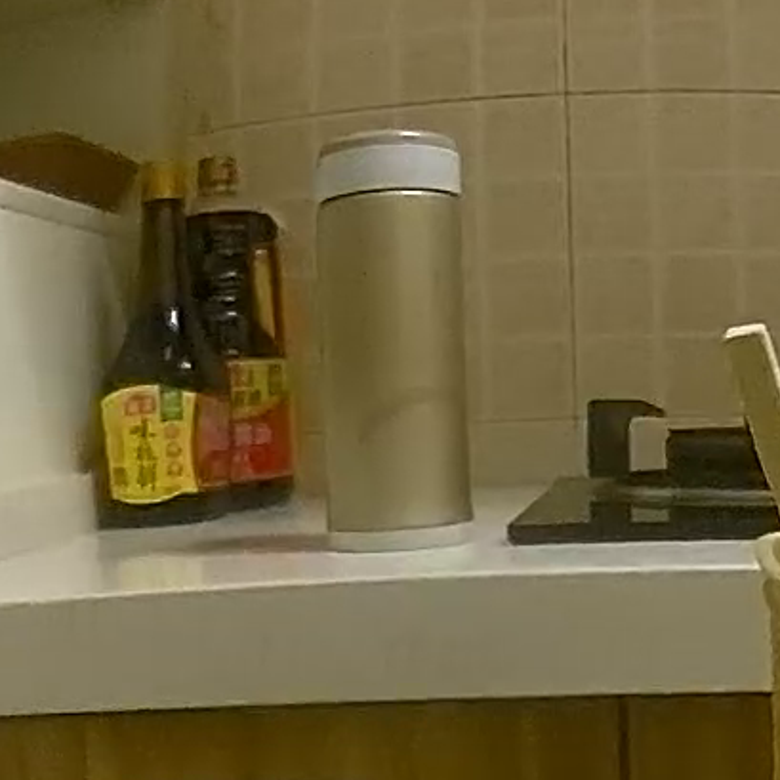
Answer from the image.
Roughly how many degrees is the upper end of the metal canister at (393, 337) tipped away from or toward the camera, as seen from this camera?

5 degrees away from the camera

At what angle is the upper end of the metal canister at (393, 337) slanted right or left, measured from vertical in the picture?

0 degrees

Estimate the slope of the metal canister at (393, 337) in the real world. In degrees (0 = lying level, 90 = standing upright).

85 degrees

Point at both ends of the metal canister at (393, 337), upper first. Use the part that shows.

(395, 131) and (396, 545)

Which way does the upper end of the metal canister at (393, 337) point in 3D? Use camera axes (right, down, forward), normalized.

(-0.02, -1.00, 0.05)

